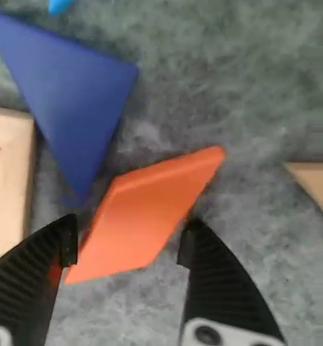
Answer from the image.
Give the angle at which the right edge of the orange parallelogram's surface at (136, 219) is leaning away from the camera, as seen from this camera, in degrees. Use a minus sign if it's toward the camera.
8

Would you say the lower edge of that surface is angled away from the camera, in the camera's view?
yes

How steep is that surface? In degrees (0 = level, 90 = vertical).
12 degrees

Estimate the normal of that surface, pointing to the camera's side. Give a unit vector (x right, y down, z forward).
x=0.18, y=0.50, z=-0.85

